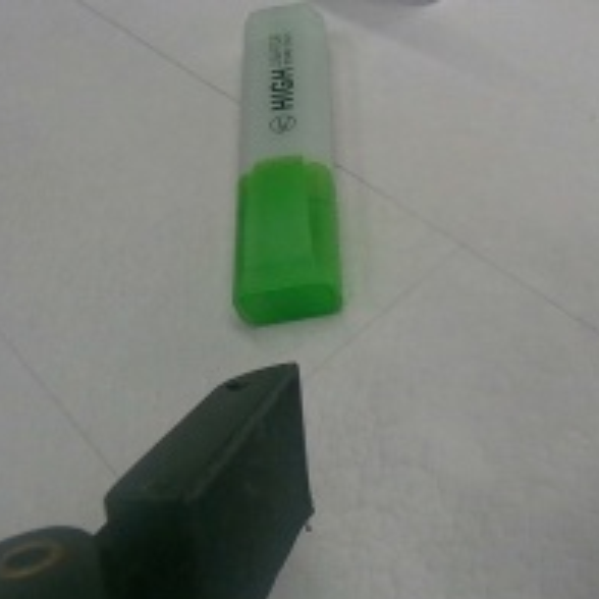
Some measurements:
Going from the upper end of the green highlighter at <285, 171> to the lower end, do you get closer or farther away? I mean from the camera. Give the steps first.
Ends: lower <281, 323>; upper <289, 1>
Axis, upper to lower (right, down, forward): (-0.01, 0.77, -0.64)
Result: closer
